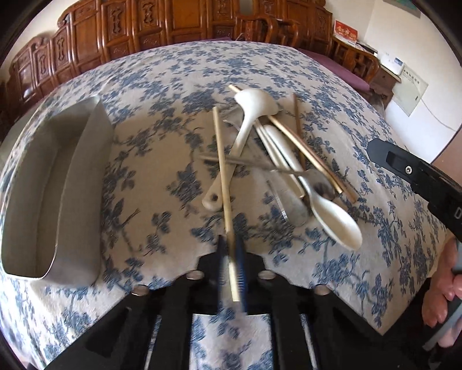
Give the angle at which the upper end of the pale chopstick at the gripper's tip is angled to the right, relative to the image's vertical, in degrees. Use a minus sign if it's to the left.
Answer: -6
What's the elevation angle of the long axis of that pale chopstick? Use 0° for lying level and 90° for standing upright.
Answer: 0°
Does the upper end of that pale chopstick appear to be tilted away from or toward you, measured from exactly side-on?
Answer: away from me
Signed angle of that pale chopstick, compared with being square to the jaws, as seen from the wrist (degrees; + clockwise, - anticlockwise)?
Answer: -8
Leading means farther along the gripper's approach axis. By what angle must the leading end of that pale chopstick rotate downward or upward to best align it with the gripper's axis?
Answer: turn it downward by 46°
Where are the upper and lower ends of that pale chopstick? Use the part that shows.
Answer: (216, 106) and (237, 301)
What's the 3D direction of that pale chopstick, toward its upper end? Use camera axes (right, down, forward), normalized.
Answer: [-0.11, -0.84, 0.53]
